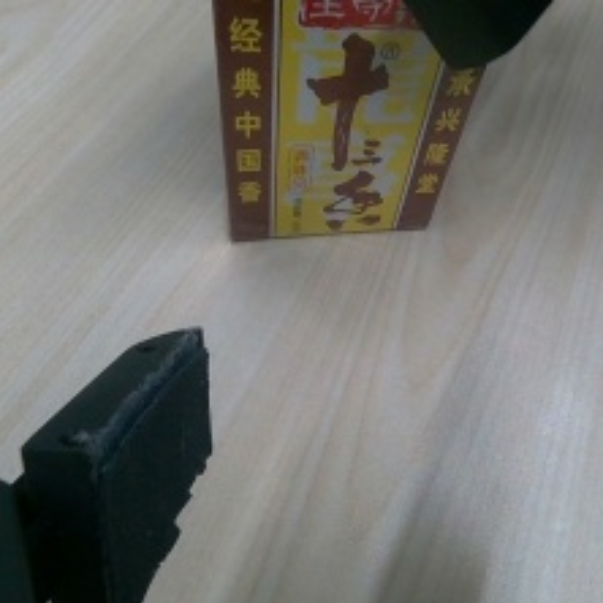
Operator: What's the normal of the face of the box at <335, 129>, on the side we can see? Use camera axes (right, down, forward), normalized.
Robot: x=0.11, y=0.79, z=-0.60
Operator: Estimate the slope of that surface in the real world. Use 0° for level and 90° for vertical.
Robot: 85 degrees
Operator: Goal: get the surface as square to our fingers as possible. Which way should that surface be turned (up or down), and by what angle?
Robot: turn it up by 39 degrees
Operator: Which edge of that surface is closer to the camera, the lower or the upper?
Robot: upper
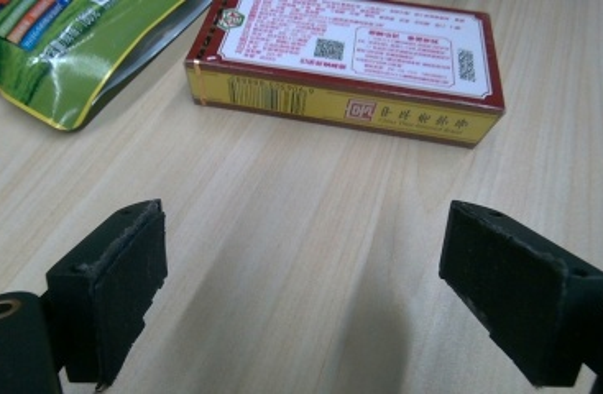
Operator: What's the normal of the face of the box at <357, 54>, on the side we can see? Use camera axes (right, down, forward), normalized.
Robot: x=0.07, y=-0.45, z=-0.89
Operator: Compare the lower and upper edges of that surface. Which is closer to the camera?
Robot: lower
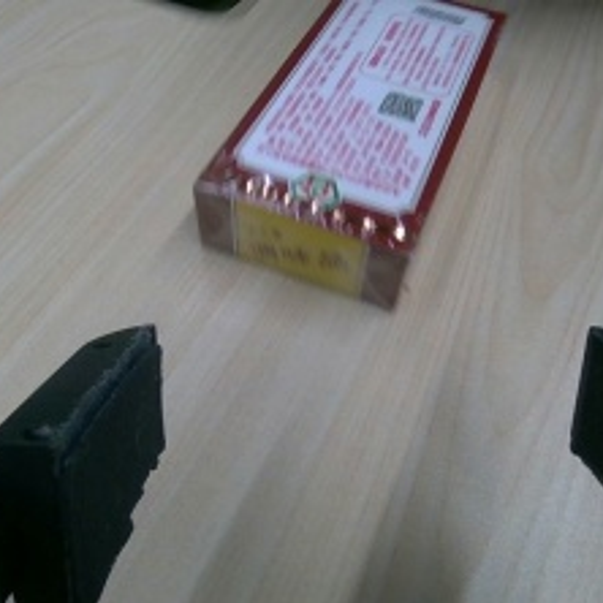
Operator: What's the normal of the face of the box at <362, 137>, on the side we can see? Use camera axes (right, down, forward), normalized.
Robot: x=0.03, y=-0.56, z=-0.83
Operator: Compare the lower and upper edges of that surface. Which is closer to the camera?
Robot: lower
